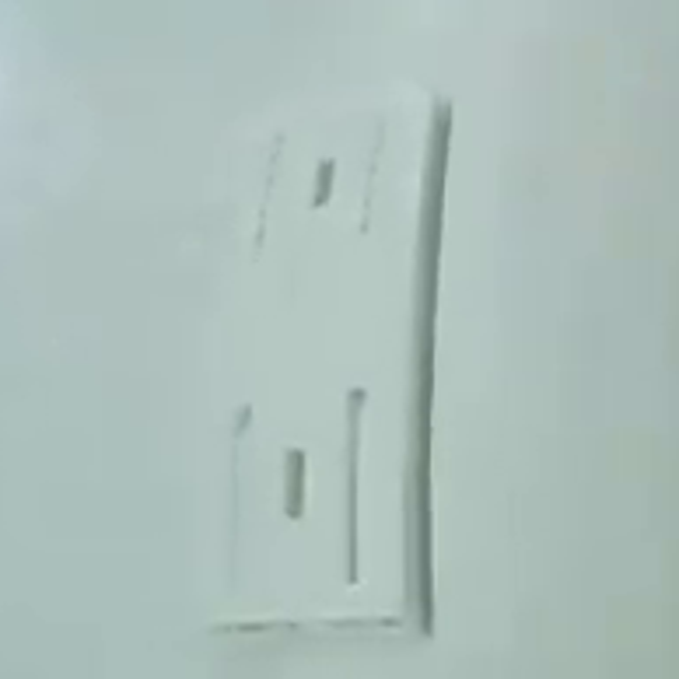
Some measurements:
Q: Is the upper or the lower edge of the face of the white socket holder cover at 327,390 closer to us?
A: Lower.
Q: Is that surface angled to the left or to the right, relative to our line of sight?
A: Left.
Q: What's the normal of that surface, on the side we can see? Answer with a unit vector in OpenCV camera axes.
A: x=-0.40, y=-0.34, z=-0.85
